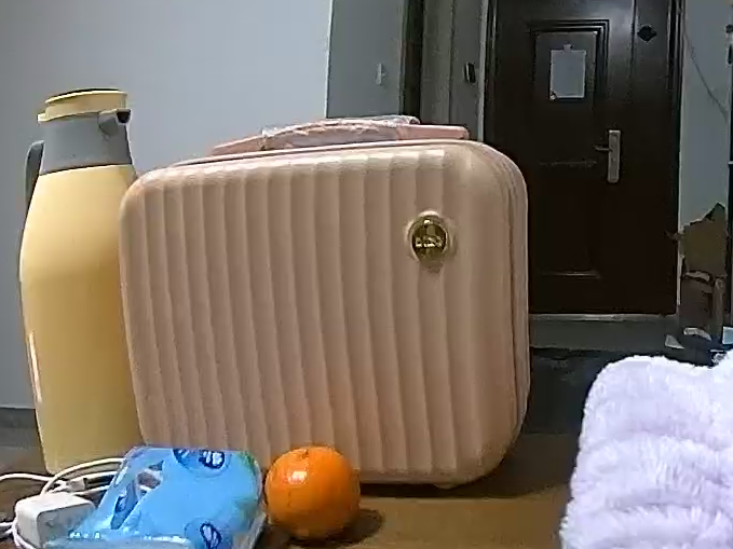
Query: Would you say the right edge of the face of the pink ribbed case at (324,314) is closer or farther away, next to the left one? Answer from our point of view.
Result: closer
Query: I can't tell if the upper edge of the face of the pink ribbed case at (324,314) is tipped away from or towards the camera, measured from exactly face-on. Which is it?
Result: towards
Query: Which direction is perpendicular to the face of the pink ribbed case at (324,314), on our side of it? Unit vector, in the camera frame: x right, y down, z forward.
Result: (-0.31, 0.14, -0.94)
